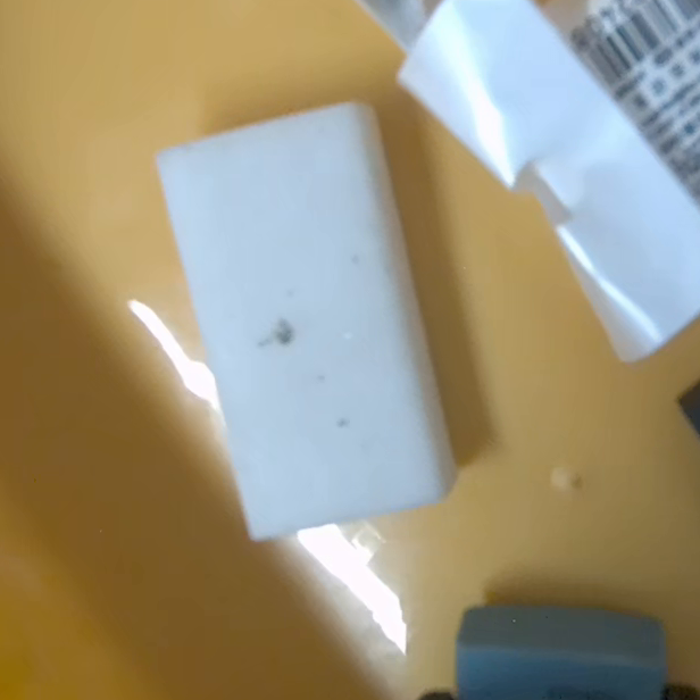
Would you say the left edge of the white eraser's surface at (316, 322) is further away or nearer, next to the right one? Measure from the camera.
further away

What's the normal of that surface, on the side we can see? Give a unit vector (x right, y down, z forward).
(-0.20, 0.17, -0.97)

